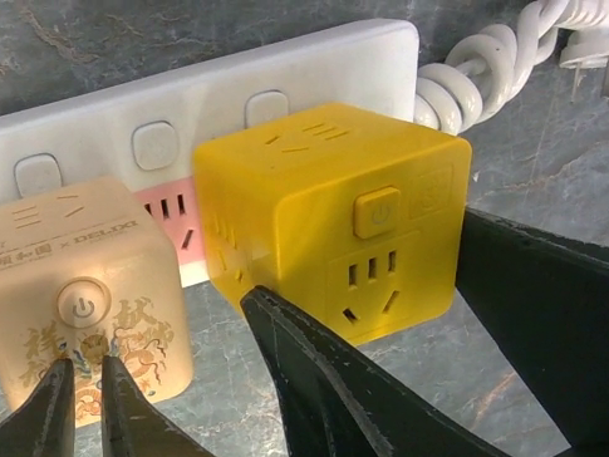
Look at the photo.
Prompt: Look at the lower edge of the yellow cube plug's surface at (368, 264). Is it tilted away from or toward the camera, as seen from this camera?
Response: Away

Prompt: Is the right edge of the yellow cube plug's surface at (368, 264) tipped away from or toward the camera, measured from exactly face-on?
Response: Away

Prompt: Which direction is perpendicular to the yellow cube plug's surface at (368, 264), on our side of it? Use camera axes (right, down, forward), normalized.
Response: x=0.53, y=0.37, z=-0.76

